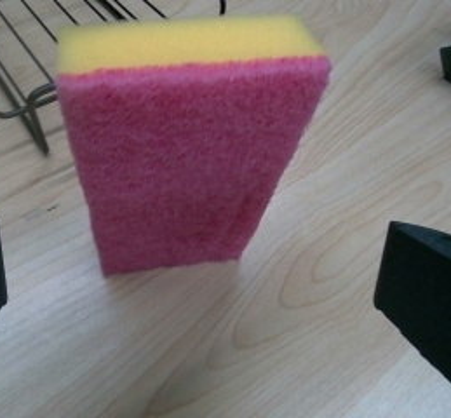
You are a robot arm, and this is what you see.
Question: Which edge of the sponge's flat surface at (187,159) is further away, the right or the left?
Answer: Right

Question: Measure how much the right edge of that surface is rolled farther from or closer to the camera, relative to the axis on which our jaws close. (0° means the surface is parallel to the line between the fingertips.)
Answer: 8 degrees farther

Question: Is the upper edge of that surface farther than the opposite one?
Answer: No

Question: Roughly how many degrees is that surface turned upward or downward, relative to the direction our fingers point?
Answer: 41 degrees down

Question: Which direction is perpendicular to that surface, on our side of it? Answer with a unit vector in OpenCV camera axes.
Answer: [0.23, 0.84, -0.49]

